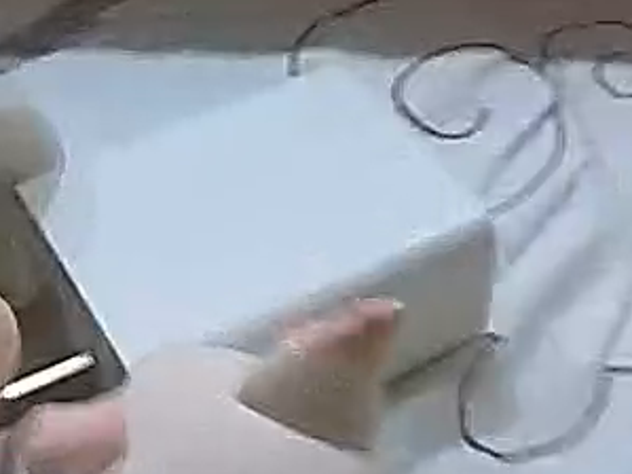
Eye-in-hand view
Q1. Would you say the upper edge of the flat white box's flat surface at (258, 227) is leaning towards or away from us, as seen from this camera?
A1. away from us

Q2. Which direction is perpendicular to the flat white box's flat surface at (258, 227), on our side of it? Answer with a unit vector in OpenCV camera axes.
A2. [0.02, -0.70, -0.71]

